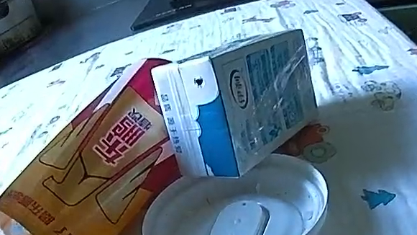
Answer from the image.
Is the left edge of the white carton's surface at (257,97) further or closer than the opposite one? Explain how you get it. Normal (right, down, forward): [0.78, -0.05, -0.63]
Result: Closer
